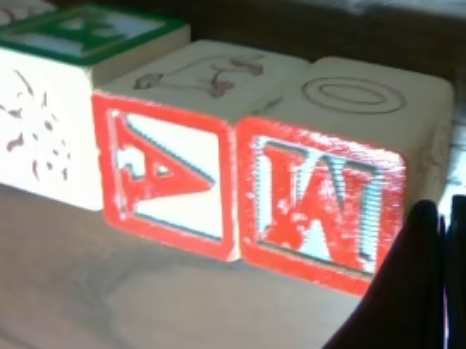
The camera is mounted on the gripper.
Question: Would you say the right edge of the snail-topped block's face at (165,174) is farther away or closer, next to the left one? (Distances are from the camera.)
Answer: closer

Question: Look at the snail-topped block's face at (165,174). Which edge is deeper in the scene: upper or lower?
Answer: lower

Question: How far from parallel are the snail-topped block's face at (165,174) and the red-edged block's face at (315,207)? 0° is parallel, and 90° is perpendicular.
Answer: 2 degrees

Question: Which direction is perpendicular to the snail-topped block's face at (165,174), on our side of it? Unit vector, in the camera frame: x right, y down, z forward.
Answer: (-0.55, 0.46, -0.70)

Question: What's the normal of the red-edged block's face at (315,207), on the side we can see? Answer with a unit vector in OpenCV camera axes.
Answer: (-0.54, 0.44, -0.72)

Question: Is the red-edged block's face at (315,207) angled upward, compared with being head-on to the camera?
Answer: no

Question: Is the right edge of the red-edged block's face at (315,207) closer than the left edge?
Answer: yes

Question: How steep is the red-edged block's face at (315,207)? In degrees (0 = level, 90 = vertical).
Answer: 3 degrees

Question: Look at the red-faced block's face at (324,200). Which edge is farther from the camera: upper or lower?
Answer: lower

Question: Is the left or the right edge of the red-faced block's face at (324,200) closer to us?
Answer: right

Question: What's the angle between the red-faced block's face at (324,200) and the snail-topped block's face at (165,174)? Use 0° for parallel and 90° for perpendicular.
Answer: 2 degrees

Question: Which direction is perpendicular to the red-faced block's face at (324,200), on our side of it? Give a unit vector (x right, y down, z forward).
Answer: (-0.53, 0.44, -0.72)

